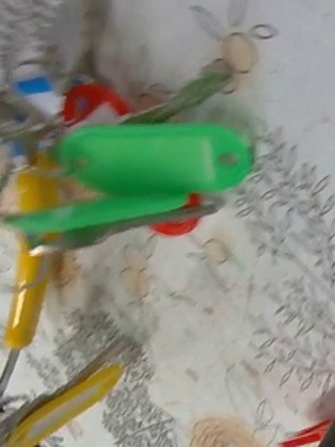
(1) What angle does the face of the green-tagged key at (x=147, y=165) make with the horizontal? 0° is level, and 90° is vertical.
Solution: 37°
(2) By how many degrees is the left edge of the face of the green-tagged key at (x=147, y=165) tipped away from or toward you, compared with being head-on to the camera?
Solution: away from me by 7°
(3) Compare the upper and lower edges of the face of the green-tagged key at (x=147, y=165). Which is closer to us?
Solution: the upper edge
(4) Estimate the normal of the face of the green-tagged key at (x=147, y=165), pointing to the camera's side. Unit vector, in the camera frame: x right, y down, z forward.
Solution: [-0.08, 0.56, -0.82]
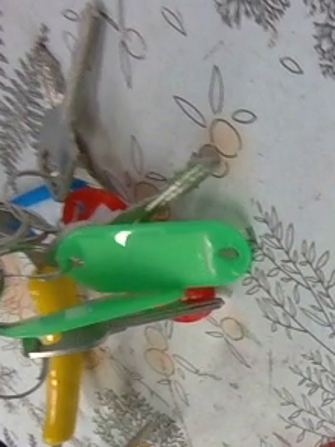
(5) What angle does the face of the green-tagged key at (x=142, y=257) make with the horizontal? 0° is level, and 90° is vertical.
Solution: 29°
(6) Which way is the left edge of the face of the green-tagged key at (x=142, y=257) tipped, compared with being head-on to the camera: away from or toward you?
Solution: away from me
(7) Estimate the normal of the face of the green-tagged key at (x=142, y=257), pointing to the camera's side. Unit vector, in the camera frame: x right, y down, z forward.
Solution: [-0.25, 0.28, -0.93]
